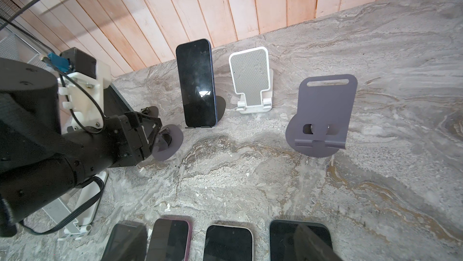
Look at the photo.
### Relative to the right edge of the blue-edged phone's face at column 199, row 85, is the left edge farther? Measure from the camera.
yes

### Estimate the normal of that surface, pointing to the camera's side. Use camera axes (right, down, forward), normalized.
x=-0.29, y=0.21, z=-0.93

